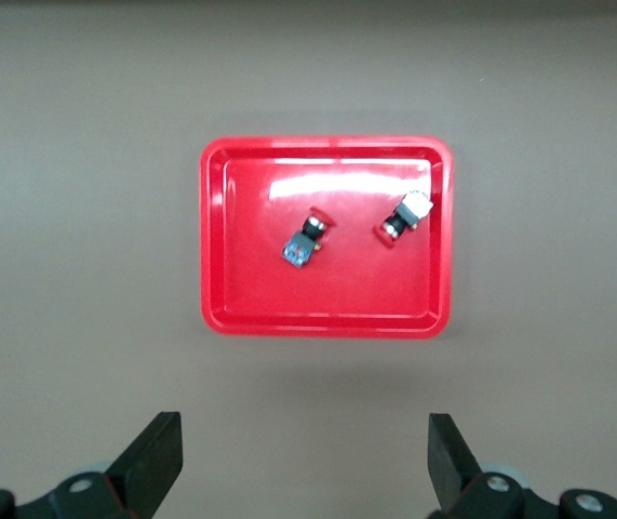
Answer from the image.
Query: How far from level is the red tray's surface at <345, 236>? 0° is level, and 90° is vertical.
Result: 0°
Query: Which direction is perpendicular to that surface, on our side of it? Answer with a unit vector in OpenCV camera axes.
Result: (-0.12, 0.05, -0.99)
